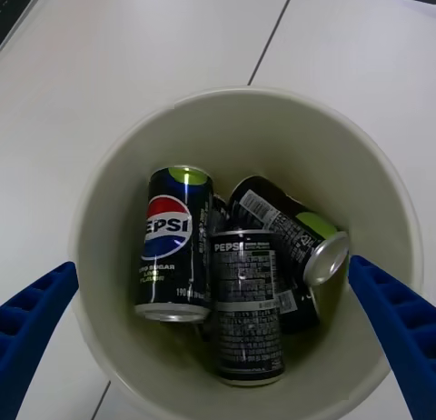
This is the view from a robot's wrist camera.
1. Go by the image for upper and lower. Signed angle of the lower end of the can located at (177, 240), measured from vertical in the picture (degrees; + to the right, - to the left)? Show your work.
Ends: lower (171, 321); upper (182, 165)
Result: -4
